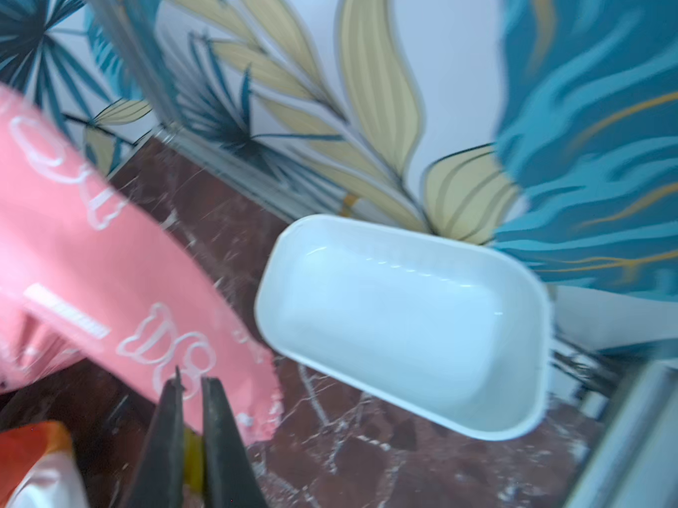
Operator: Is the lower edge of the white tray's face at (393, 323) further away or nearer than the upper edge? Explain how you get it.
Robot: Normal (right, down, forward): x=-0.02, y=-0.39, z=-0.92
Result: Nearer.
